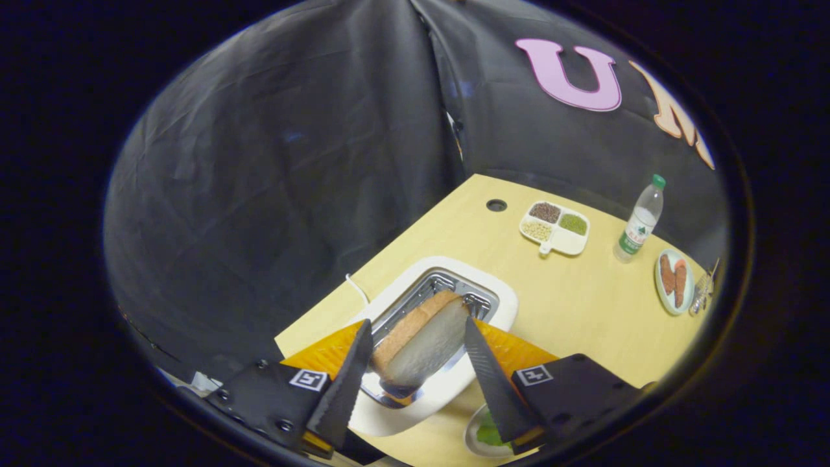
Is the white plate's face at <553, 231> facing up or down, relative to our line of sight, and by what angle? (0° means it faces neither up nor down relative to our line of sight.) 47 deg up
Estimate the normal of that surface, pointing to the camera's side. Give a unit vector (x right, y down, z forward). [-0.19, -0.70, -0.69]
